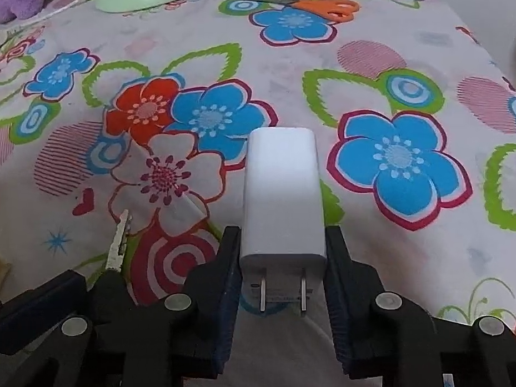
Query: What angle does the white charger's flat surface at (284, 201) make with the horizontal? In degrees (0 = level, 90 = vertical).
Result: 1°
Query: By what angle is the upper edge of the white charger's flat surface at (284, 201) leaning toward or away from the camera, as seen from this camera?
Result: 34° away from the camera
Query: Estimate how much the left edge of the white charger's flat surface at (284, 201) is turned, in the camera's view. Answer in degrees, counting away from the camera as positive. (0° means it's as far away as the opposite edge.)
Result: 2
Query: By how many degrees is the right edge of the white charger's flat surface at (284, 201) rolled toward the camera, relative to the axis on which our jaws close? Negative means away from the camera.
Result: 2
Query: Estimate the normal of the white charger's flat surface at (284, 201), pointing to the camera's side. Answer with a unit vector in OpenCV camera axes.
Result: (-0.09, -0.57, -0.82)
